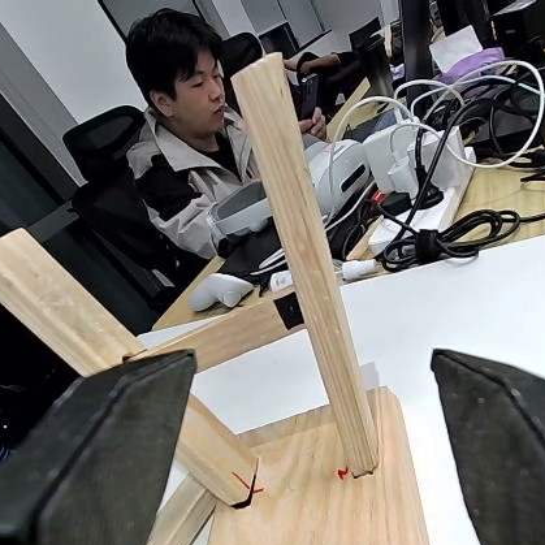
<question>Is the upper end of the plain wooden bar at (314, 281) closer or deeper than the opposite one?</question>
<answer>Closer</answer>
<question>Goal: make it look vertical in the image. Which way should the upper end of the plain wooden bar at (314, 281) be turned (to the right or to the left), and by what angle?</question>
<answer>Turn it right by 15°</answer>
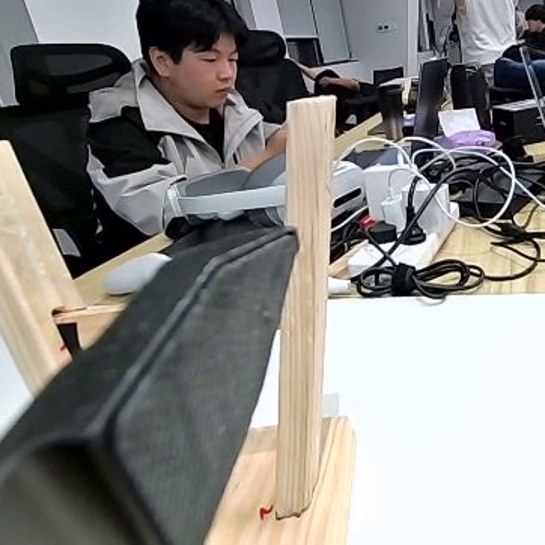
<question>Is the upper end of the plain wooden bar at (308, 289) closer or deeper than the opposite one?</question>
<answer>Closer</answer>
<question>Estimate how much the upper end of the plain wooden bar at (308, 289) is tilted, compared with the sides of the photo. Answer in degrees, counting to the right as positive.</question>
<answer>3</answer>
